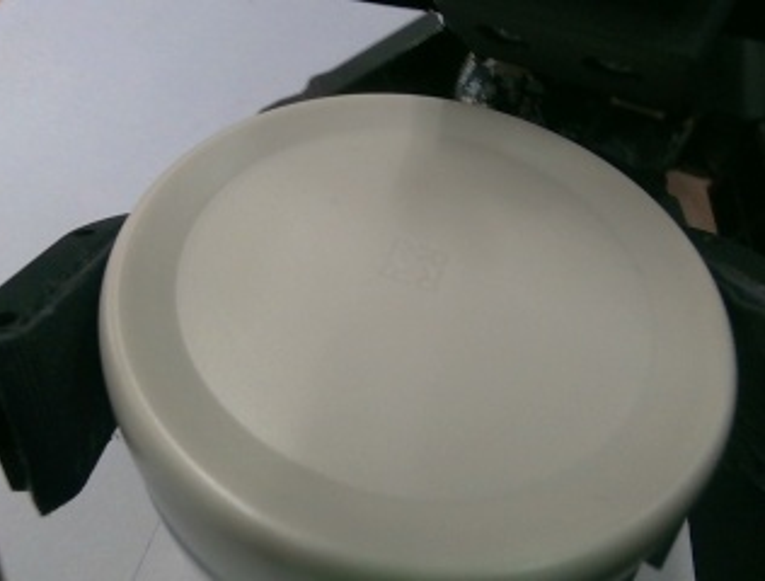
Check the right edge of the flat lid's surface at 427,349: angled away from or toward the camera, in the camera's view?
Away from the camera

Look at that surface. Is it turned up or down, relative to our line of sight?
Up

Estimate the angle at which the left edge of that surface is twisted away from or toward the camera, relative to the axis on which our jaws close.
3 deg toward the camera

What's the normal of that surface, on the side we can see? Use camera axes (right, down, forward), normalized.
x=0.09, y=-0.58, z=-0.81

